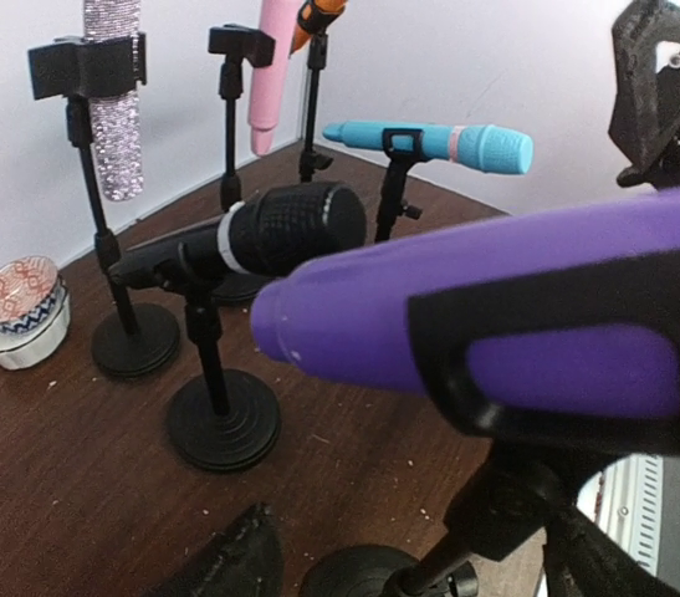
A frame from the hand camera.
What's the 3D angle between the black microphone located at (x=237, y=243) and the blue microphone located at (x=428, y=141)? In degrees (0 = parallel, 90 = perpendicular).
23°.
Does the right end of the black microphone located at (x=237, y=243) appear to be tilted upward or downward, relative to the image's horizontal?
Up.
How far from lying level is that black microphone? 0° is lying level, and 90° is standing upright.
32°.
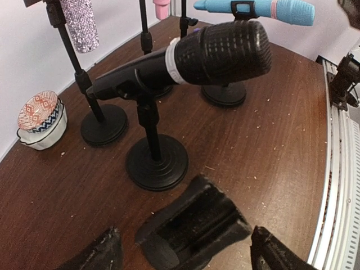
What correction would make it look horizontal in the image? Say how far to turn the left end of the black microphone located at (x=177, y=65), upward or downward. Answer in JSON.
{"turn": "up", "degrees": 15}
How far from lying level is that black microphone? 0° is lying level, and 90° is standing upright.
31°.
